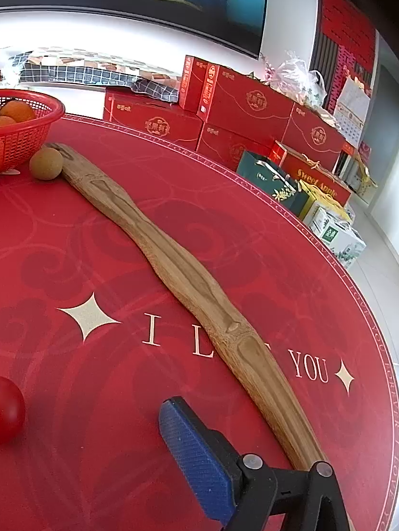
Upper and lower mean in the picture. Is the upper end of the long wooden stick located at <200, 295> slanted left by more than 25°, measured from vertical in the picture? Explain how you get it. Ends: upper <50, 145>; lower <307, 474>
Result: Yes
